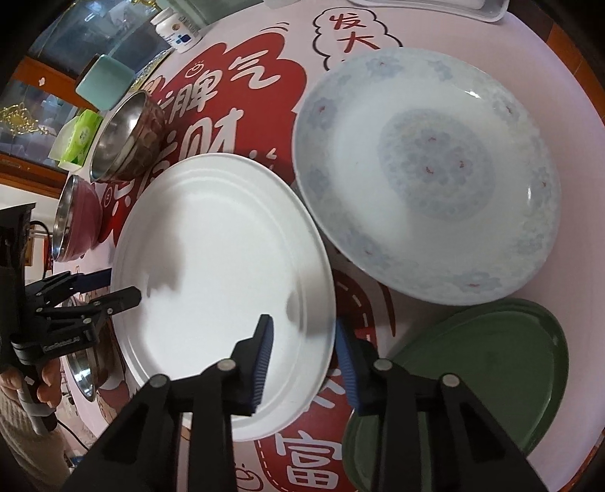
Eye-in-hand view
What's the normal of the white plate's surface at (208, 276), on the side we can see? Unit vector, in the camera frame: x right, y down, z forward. (-0.30, -0.08, -0.95)
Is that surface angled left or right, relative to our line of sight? Left.
